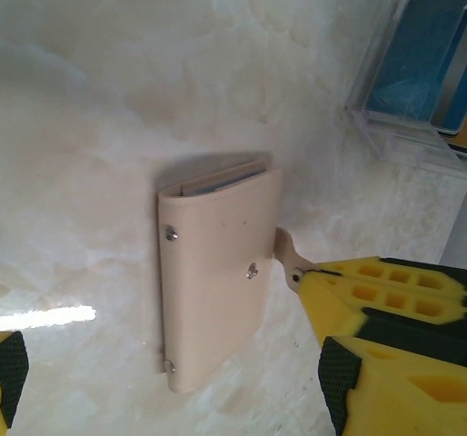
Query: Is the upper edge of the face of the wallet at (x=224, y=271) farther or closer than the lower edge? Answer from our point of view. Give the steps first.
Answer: Normal (right, down, forward): x=0.80, y=0.31, z=-0.52
Result: closer
